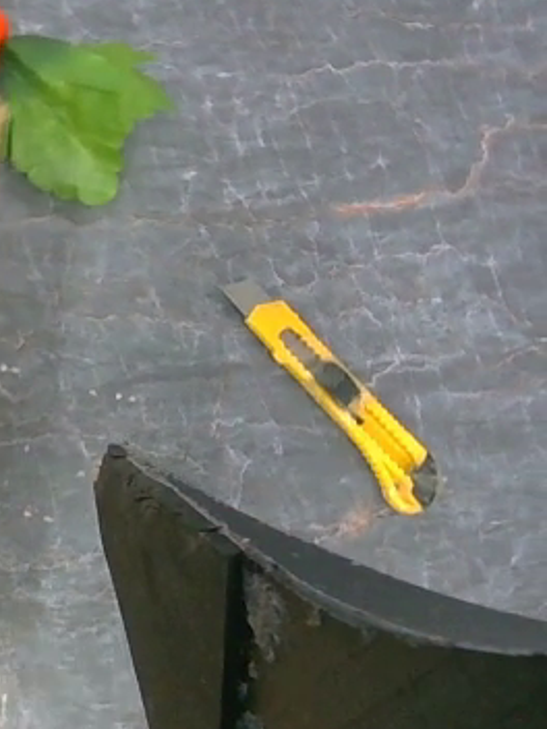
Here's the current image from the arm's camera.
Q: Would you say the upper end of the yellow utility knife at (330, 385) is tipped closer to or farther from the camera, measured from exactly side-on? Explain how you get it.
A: Ends: upper (232, 280); lower (438, 501)
Axis, lower to upper (right, down, forward): x=-0.64, y=-0.75, z=-0.16
Result: Closer to the camera
